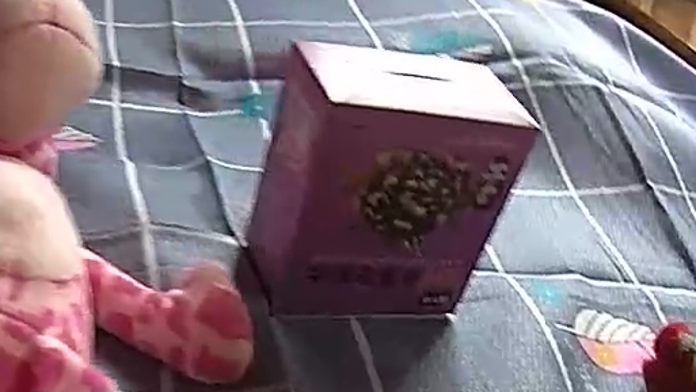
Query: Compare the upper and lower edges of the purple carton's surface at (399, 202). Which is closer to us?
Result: Upper.
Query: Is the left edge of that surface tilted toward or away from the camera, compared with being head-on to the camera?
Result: Toward.
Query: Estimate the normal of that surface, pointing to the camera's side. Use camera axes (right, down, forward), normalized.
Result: (0.30, 0.57, -0.76)
